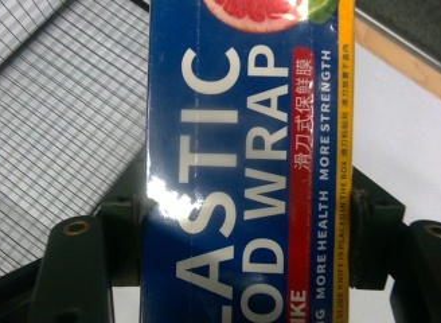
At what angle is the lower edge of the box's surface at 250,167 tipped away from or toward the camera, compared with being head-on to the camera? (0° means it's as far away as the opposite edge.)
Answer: 1 deg toward
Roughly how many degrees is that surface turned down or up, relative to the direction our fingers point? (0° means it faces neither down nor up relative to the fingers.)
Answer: 20 deg up
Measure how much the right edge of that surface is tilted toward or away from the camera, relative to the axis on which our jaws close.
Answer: 0 deg
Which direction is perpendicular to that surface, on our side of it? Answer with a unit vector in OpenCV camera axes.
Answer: x=0.05, y=-0.03, z=-1.00
